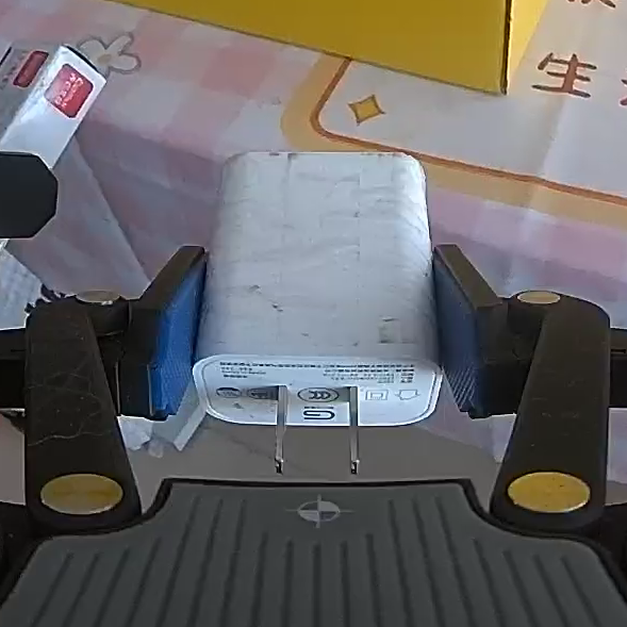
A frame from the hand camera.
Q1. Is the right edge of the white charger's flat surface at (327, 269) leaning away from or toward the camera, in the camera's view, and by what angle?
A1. Away from the camera by 3 degrees.

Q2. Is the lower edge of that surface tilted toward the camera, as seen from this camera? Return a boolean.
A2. True

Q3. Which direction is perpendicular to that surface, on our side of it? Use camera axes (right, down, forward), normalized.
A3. x=0.03, y=-0.55, z=-0.83

